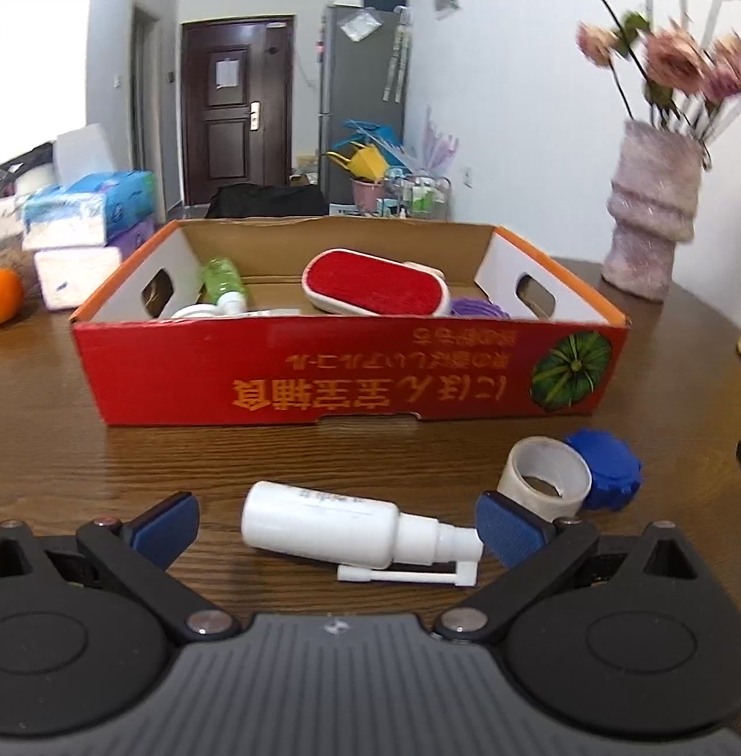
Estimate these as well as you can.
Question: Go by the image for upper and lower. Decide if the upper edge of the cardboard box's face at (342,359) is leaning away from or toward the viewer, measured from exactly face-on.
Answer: Toward

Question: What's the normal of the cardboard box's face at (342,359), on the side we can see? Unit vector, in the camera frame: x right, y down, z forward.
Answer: (0.14, 0.60, -0.79)

